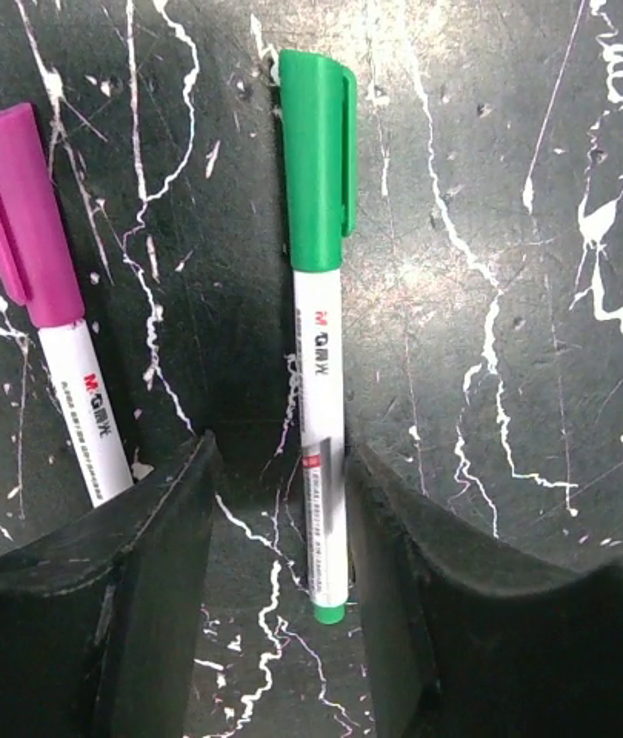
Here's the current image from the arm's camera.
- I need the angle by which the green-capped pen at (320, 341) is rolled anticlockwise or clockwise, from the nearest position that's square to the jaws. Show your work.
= Ends: upper (312, 48); lower (328, 623)
Axis, lower to upper (right, down, forward): x=-0.03, y=-0.91, z=-0.41
Fingers: x=-0.02, y=-0.76, z=0.65
Result: anticlockwise by 3°
